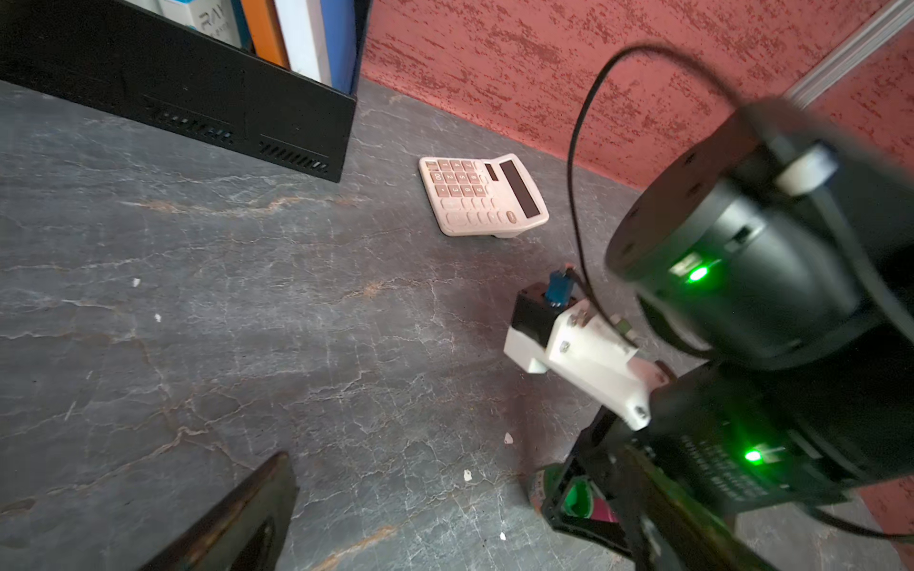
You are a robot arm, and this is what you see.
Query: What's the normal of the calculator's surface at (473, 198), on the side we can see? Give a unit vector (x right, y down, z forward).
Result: [0.31, -0.52, -0.80]
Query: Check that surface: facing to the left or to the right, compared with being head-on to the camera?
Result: to the right
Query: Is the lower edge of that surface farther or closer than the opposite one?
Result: closer
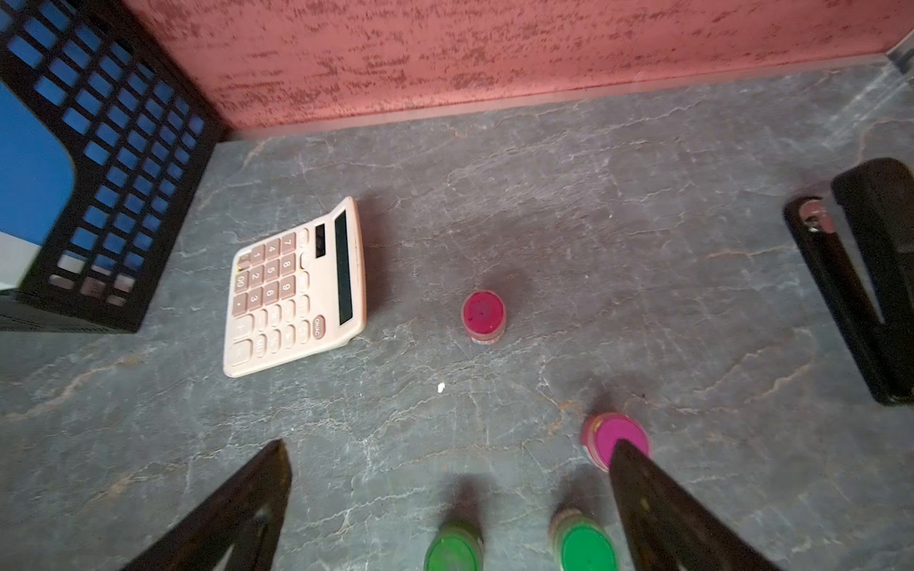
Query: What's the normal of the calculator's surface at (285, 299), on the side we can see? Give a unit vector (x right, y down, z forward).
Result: [-0.26, -0.34, -0.91]
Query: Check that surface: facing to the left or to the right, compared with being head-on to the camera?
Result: to the left
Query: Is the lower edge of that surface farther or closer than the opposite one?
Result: closer
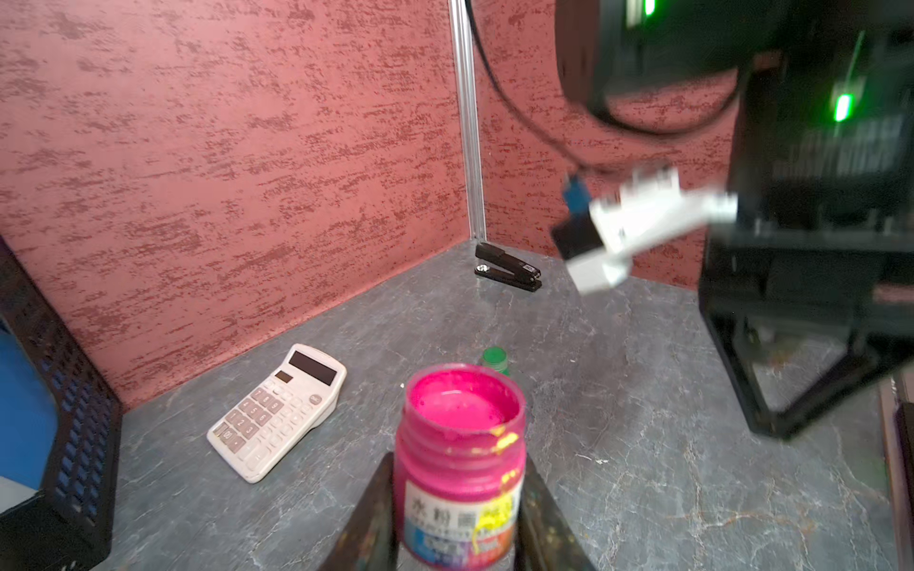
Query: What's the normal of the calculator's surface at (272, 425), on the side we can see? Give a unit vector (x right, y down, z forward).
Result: [-0.19, -0.80, -0.57]
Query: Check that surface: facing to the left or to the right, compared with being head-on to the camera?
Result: to the left
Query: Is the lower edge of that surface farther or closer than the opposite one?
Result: closer
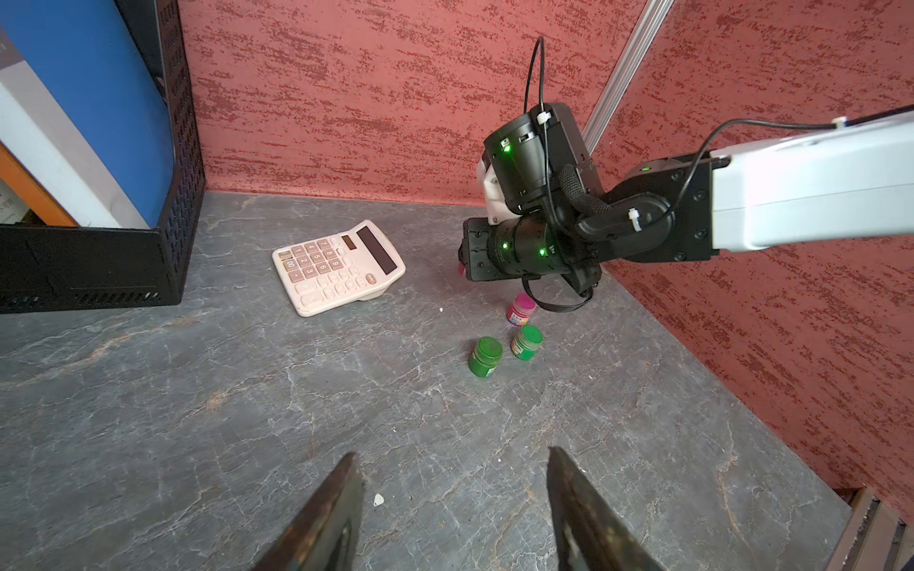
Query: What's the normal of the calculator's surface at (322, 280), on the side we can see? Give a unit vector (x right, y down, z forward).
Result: [0.19, -0.70, -0.69]
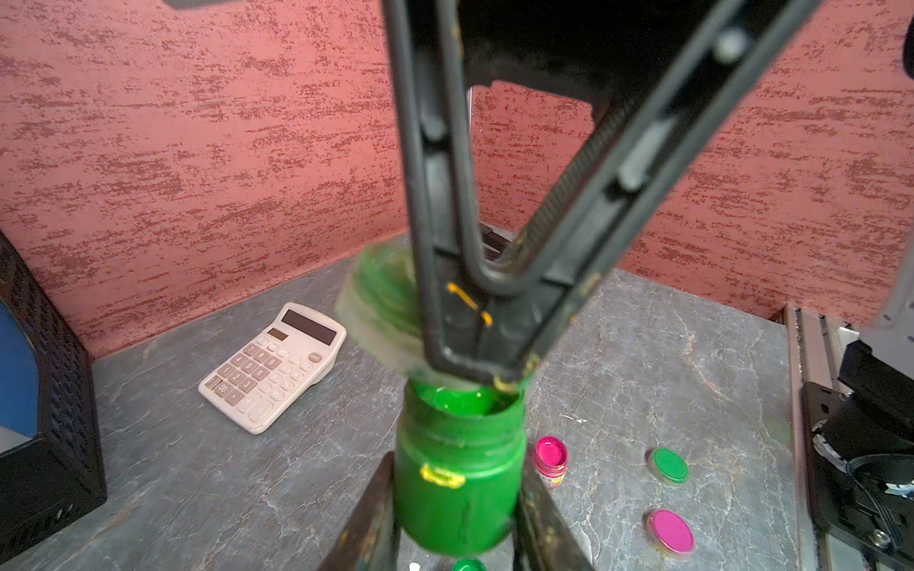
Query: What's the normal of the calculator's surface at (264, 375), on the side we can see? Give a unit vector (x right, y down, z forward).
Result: [-0.04, -0.77, -0.64]
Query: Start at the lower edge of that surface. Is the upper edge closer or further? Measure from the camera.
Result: further
